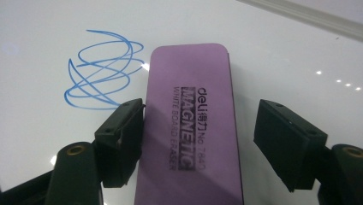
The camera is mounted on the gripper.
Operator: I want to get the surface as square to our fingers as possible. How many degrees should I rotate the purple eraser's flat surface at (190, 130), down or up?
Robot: turn it down by 40°
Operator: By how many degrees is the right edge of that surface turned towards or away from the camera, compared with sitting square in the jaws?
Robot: towards by 9°
